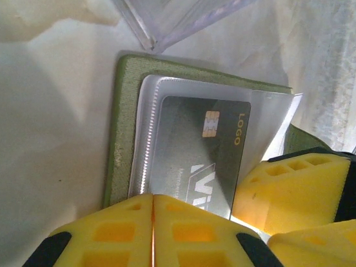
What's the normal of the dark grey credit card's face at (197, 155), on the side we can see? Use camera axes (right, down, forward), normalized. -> [0.70, 0.23, -0.68]
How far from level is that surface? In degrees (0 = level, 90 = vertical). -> 4°
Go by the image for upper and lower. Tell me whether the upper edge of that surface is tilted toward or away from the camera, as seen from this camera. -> Toward the camera
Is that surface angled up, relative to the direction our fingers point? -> Yes
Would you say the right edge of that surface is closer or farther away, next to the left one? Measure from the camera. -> Farther away
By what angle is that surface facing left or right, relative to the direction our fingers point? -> 40° right
